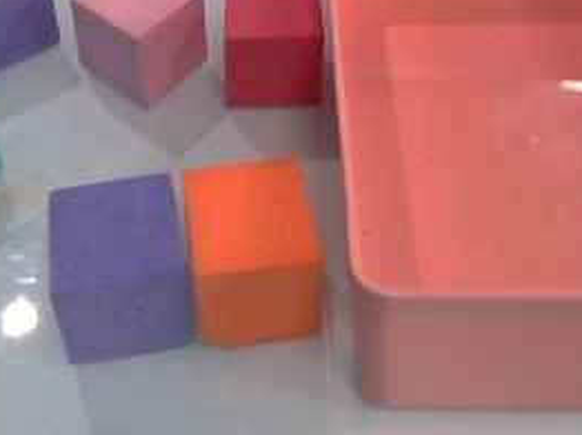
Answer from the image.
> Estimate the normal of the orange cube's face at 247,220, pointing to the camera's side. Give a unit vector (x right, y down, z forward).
[0.02, -0.58, -0.81]
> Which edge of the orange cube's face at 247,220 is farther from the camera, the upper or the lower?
Upper
